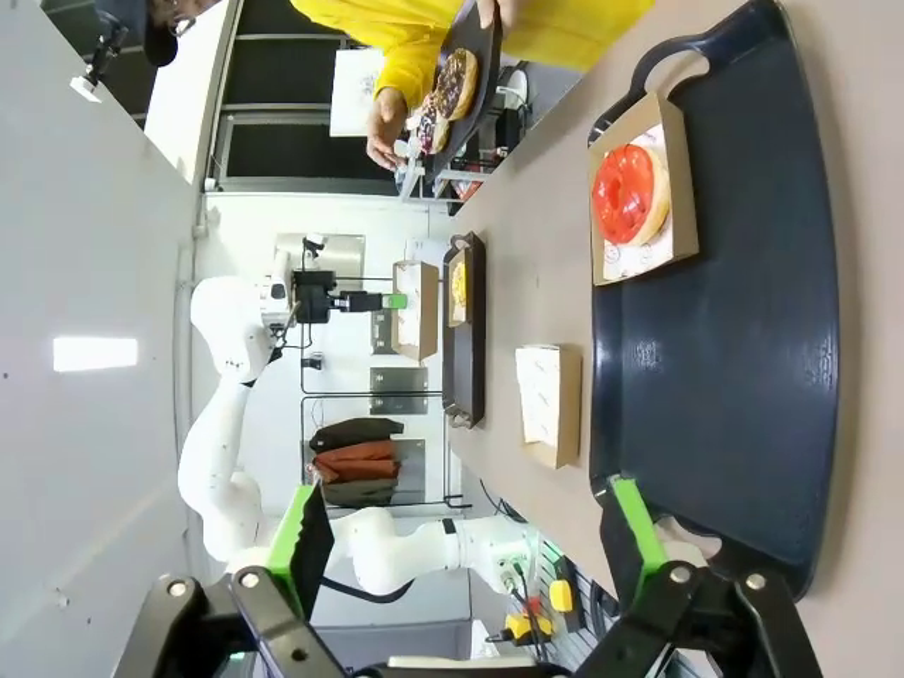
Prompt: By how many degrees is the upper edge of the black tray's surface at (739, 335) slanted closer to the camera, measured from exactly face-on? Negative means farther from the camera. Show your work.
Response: Normal (right, down, forward): x=-0.97, y=-0.01, z=-0.23
Result: -2

